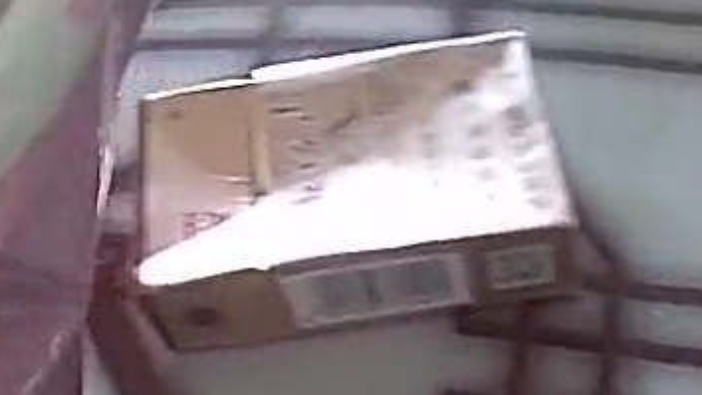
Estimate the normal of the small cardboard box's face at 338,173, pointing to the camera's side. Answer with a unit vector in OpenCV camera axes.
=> x=-0.17, y=-0.62, z=-0.76
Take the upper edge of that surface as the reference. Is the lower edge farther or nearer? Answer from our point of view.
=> Nearer.
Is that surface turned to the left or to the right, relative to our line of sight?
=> Left.
